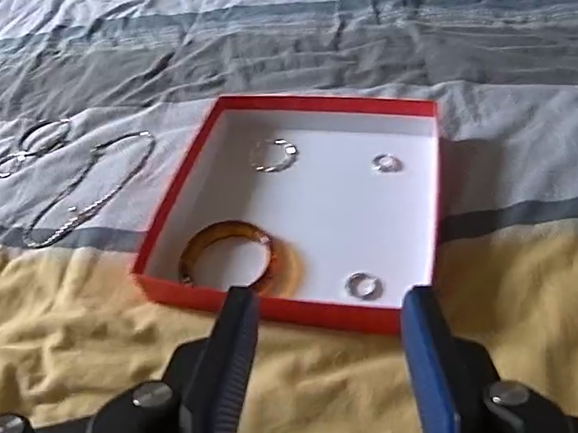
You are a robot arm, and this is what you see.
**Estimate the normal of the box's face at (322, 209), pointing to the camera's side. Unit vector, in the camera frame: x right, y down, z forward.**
(-0.14, -0.63, -0.76)

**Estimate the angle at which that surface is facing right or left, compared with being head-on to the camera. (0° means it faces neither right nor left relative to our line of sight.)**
7 degrees left

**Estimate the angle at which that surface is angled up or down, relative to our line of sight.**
40 degrees up

